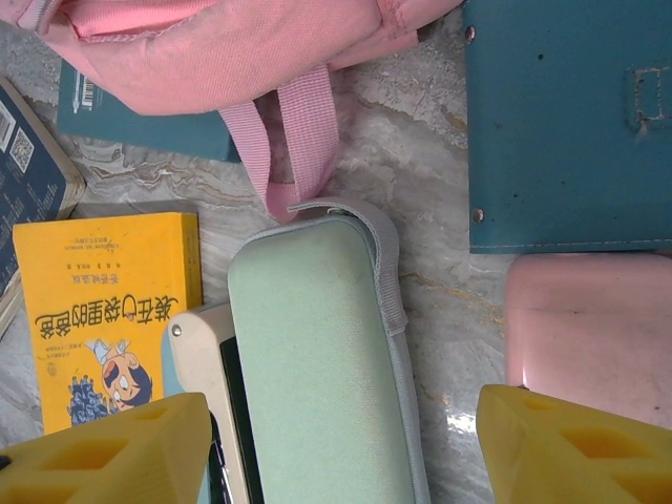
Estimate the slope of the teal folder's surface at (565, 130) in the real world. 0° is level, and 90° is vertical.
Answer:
1 degree
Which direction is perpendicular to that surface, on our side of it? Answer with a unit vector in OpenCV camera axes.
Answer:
x=-0.42, y=0.05, z=-0.90
